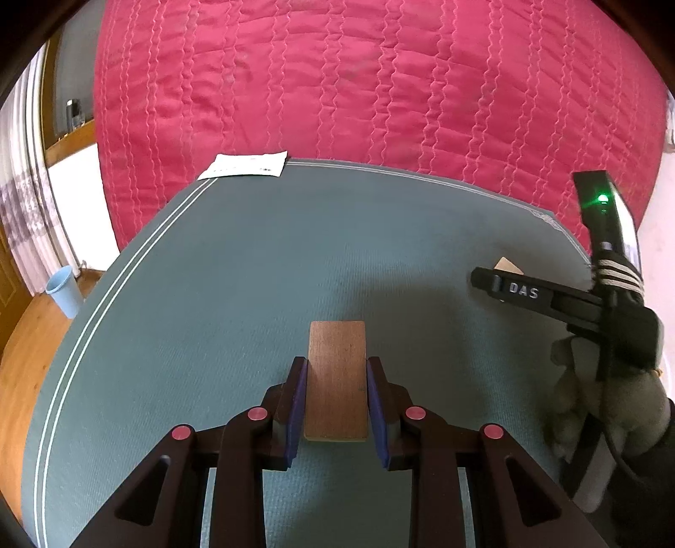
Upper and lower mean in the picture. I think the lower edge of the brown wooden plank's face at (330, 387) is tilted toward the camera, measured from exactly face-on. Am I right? yes
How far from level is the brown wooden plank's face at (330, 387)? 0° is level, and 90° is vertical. 10 degrees
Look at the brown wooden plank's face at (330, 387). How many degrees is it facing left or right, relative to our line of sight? left by 4 degrees
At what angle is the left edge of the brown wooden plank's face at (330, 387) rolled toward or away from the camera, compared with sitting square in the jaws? away by 3 degrees
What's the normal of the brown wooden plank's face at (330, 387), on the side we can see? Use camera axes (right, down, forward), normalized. x=-0.04, y=-0.66, z=-0.75
